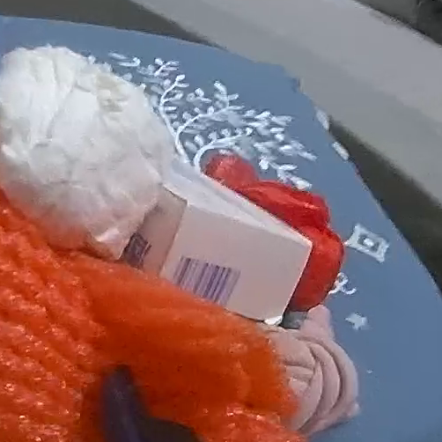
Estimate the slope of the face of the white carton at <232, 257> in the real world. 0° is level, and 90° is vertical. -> 64 degrees.
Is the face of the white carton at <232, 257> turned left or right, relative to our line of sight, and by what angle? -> 41 degrees right.
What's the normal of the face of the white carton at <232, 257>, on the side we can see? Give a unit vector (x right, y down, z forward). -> x=0.61, y=0.23, z=-0.76
